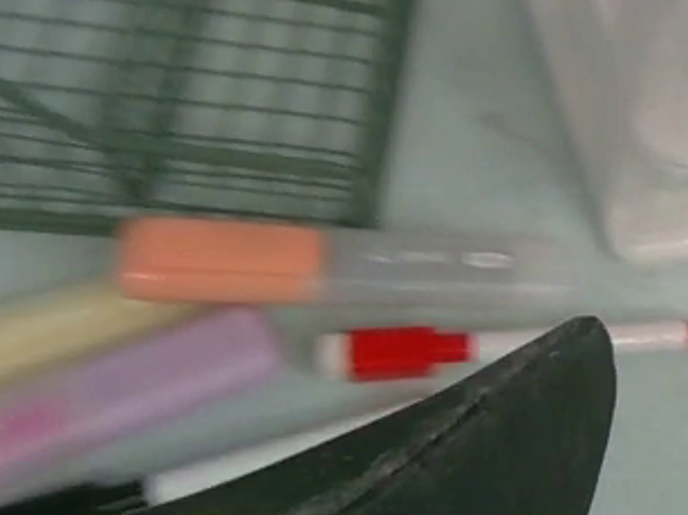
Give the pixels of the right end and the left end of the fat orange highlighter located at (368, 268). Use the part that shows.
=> (575, 275) and (117, 261)
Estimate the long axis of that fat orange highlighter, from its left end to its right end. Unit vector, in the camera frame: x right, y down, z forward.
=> x=0.99, y=0.05, z=0.16
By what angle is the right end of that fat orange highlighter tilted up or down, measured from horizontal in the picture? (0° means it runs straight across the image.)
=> down by 2 degrees
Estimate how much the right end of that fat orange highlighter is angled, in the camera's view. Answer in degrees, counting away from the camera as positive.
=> 11
